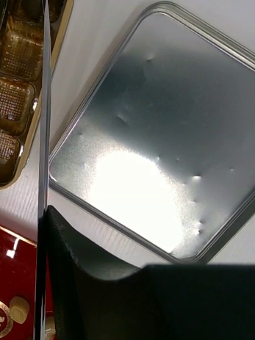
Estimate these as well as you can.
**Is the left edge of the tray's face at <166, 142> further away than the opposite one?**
No.

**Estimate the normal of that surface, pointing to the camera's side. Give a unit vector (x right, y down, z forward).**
x=0.24, y=0.20, z=-0.95

